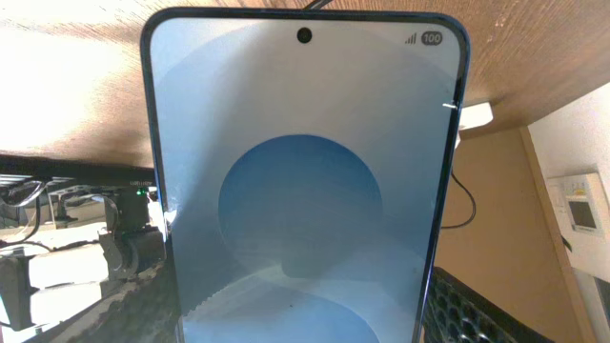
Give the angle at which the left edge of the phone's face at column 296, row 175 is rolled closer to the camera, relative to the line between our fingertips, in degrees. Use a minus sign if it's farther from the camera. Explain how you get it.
Normal (right, down, forward): [-0.02, 0.28, -0.96]
Line between the fingertips: [1.00, 0.01, 0.00]
Result: -1

